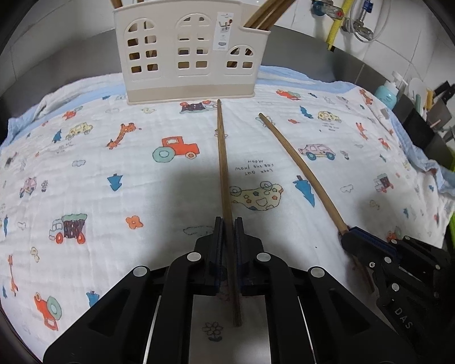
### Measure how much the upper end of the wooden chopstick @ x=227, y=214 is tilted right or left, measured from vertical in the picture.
Left by 5 deg

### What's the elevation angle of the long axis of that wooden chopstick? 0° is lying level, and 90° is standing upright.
1 deg

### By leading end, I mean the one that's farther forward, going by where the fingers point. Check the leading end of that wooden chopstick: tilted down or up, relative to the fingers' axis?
Up

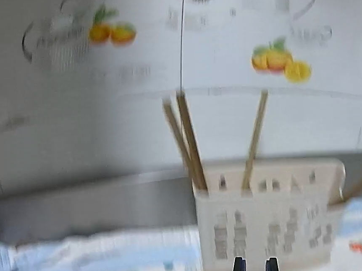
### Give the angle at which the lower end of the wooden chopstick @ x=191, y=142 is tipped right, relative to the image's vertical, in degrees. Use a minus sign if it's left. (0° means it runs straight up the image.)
14

